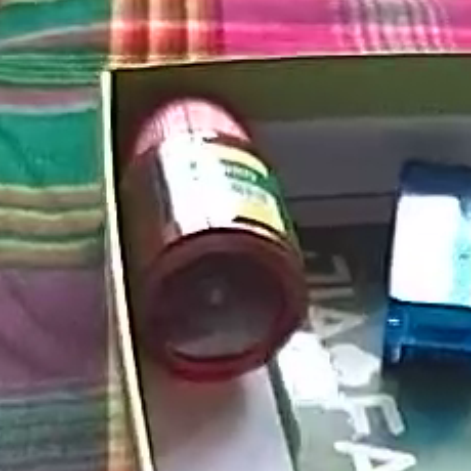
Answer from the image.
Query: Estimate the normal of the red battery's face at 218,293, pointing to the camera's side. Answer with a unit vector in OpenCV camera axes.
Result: [0.17, 0.45, -0.88]
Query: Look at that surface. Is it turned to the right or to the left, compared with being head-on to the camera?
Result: right
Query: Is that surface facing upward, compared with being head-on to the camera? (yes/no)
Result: no
